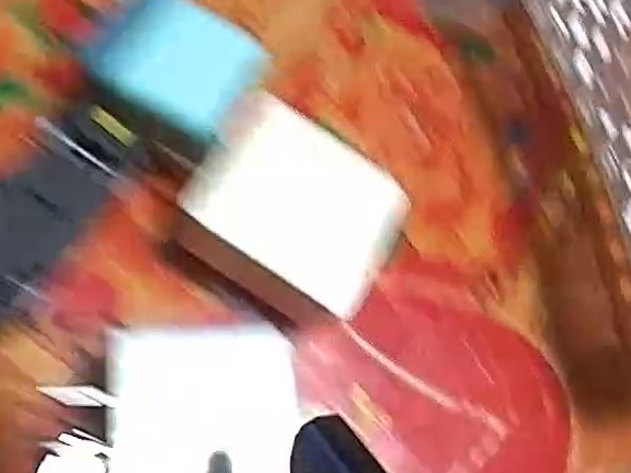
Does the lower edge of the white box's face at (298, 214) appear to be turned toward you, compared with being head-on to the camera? Yep
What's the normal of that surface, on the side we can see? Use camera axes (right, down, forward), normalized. x=0.33, y=-0.35, z=-0.88
